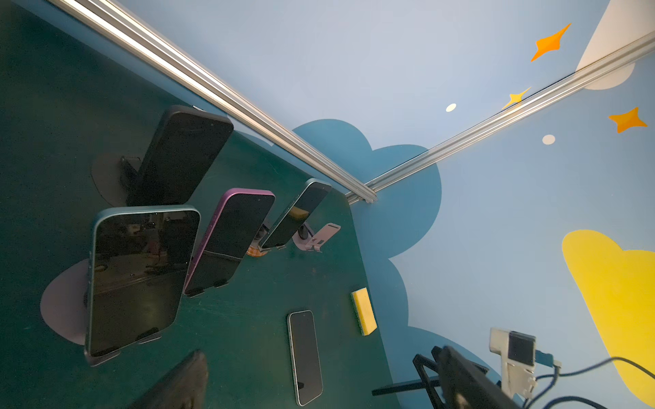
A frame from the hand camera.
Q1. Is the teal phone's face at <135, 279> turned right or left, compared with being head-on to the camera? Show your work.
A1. Normal (right, down, forward): x=0.72, y=0.53, z=-0.44
Result: Right.

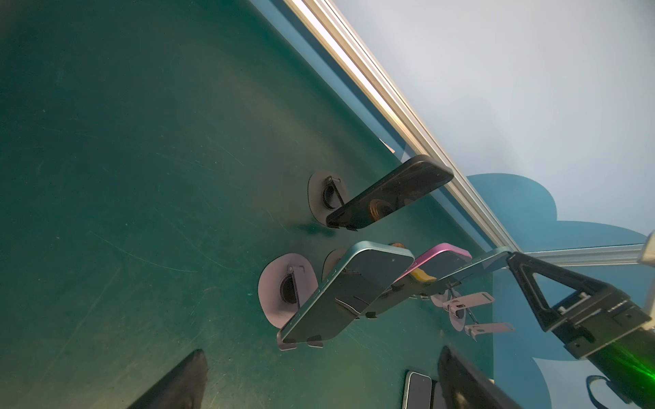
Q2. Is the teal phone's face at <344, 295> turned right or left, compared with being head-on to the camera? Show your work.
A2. Normal (right, down, forward): x=0.29, y=0.63, z=-0.72
Result: Right.

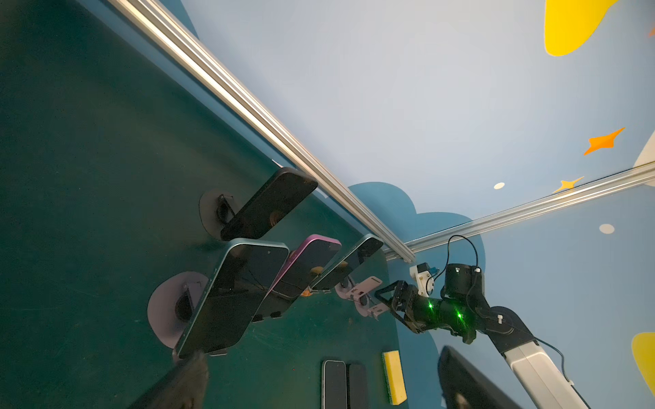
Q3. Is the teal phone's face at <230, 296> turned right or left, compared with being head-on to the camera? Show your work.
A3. Normal (right, down, forward): x=0.58, y=0.52, z=-0.63
Result: Right.

